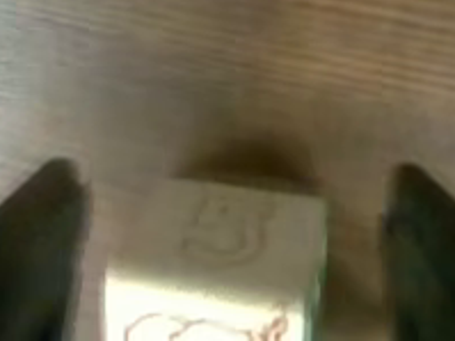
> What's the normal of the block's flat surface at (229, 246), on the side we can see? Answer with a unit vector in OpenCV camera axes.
x=0.05, y=-0.83, z=-0.55
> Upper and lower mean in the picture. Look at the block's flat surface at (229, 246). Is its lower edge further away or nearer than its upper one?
Nearer.
